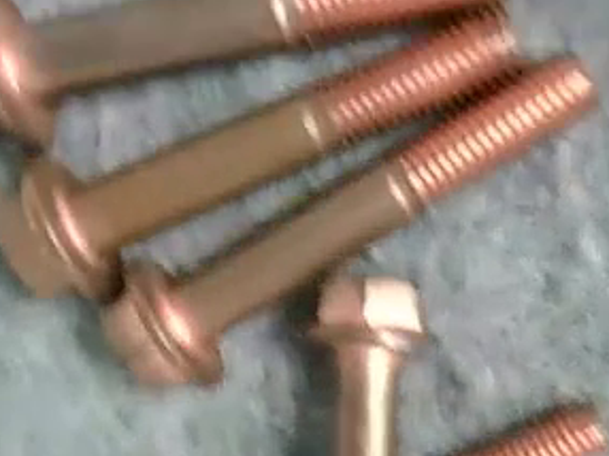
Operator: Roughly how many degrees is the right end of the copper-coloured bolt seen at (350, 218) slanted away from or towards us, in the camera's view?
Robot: 7° towards
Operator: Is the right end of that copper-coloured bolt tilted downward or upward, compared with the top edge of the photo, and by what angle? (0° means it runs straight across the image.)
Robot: 32° up
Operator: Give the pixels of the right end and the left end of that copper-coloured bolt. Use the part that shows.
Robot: (586, 70) and (121, 359)
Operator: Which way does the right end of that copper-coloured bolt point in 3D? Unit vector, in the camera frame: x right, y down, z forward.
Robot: [0.84, -0.52, -0.16]
